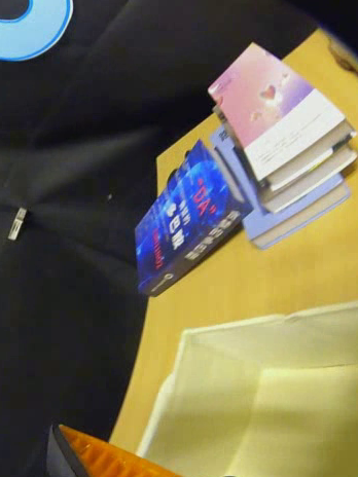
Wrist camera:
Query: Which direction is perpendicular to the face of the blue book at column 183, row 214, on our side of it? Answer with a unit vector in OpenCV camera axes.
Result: [-0.83, -0.30, -0.48]
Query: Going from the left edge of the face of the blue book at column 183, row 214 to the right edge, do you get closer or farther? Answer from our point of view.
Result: closer
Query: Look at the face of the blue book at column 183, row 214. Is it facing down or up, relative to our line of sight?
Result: up
